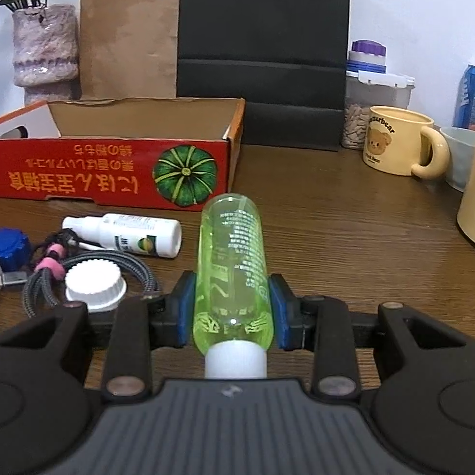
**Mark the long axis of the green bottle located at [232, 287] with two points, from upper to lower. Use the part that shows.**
[230, 194] and [235, 379]

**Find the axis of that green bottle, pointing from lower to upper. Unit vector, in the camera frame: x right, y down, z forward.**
[-0.03, -0.64, 0.77]

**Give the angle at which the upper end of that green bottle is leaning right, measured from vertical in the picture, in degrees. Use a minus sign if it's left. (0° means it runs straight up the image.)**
-2

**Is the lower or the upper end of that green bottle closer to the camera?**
Lower

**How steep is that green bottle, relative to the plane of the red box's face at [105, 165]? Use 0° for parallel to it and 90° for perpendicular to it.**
82°

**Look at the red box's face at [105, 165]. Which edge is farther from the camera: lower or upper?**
Lower

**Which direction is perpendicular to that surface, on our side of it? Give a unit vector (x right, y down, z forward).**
[-0.06, 0.56, -0.82]

